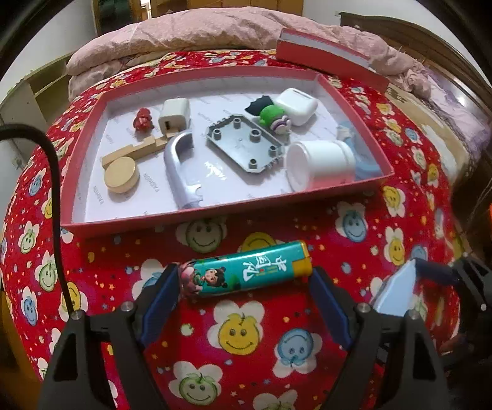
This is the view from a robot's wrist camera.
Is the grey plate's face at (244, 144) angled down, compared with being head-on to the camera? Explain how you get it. Normal (right, down, forward): x=0.05, y=-0.41, z=-0.91
Result: Nope.
